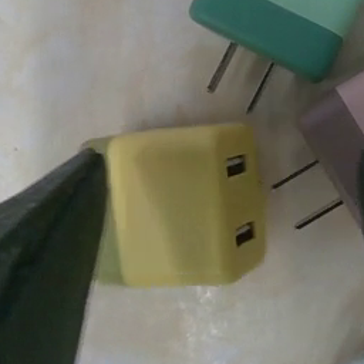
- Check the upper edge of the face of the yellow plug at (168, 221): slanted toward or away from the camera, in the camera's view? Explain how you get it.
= Normal (right, down, forward): (-0.33, 0.13, -0.93)
Result: toward
